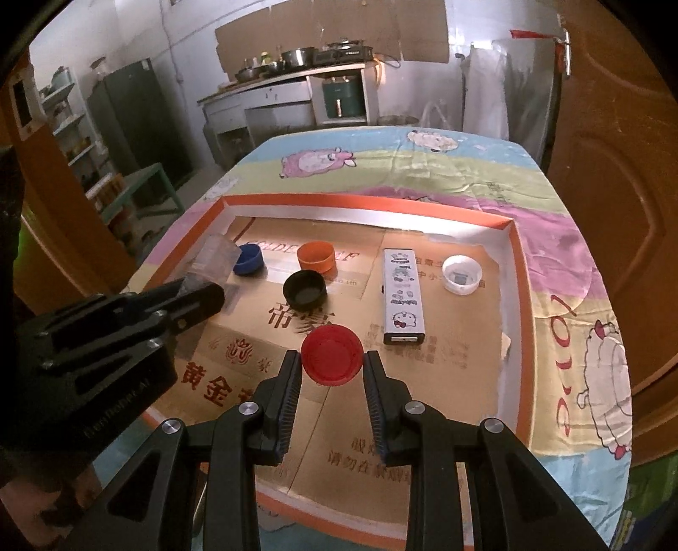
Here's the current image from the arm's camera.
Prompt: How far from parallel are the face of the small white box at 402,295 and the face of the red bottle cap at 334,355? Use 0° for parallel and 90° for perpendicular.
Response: 20 degrees

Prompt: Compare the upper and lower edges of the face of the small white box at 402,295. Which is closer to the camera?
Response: Lower

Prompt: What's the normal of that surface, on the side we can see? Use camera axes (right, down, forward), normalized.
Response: x=-0.11, y=-0.71, z=-0.70

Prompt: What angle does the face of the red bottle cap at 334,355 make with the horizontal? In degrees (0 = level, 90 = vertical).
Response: 16 degrees

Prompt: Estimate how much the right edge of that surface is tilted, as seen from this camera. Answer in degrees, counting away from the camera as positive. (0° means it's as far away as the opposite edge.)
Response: -9

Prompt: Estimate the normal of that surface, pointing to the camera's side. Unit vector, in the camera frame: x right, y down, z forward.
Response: x=-0.13, y=-0.42, z=-0.90

